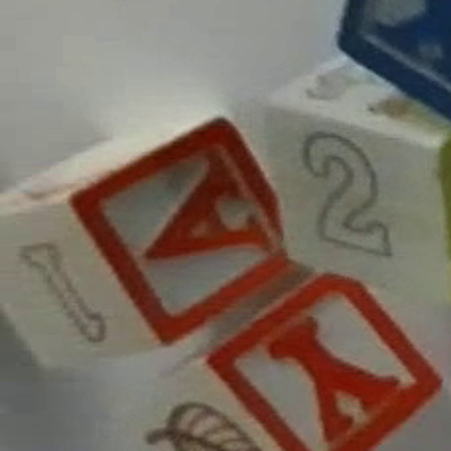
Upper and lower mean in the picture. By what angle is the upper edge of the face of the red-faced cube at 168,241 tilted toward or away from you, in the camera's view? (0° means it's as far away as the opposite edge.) away from me by 7 deg
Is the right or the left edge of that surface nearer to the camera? the left edge
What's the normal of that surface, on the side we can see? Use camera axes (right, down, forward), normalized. (0.58, -0.10, -0.81)
